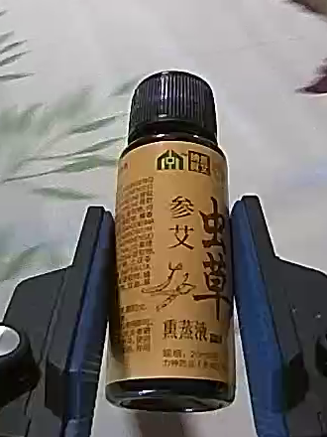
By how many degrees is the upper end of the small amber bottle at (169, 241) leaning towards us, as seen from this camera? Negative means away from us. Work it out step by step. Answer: Ends: upper (167, 71); lower (172, 410)
Axis, lower to upper (right, down, forward): (-0.01, -0.90, 0.45)
Result: -26
